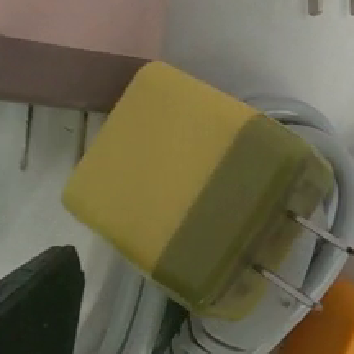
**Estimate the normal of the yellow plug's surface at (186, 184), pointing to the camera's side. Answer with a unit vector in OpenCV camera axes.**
[-0.32, -0.18, -0.93]

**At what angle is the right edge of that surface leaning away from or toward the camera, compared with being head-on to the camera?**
Toward the camera by 18°.

